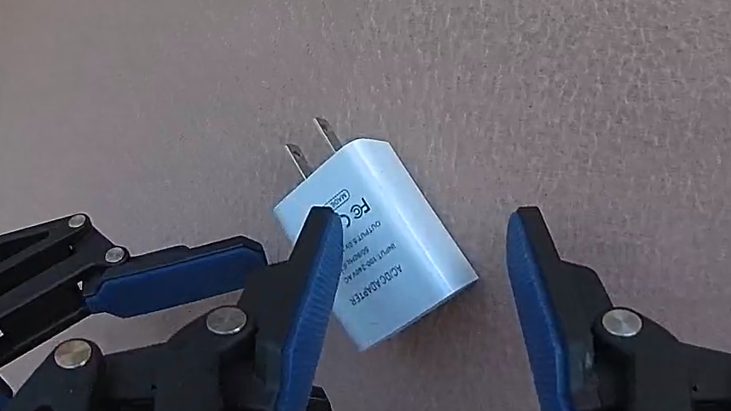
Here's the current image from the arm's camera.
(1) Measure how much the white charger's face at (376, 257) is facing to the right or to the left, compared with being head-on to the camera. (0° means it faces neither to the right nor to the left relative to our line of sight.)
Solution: 28° to the left
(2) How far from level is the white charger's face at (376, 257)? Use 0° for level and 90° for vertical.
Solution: 2°
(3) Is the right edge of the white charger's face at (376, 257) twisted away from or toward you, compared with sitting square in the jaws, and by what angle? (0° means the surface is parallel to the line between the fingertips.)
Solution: 23° toward me
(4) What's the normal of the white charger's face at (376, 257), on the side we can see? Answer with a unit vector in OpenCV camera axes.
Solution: x=-0.48, y=0.02, z=-0.88
